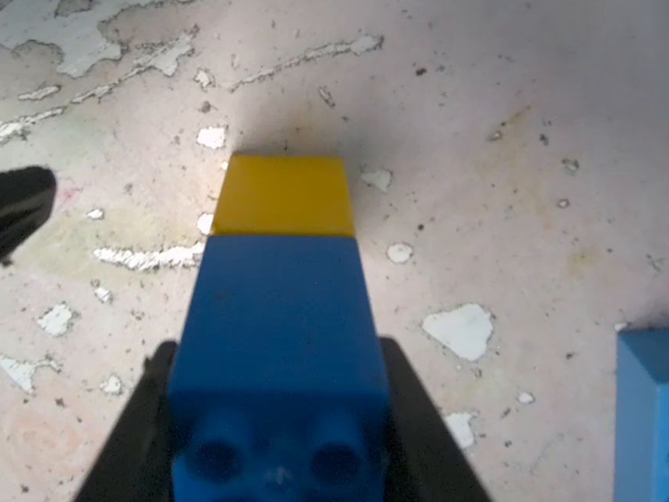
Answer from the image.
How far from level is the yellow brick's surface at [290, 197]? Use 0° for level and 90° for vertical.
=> 89°
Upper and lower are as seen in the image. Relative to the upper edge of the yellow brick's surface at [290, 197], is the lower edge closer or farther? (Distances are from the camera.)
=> closer
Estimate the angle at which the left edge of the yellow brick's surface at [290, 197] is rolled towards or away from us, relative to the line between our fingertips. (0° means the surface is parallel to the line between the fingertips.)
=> 1° towards us
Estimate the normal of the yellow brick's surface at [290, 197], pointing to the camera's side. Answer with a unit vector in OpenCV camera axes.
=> (0.06, -0.85, -0.52)
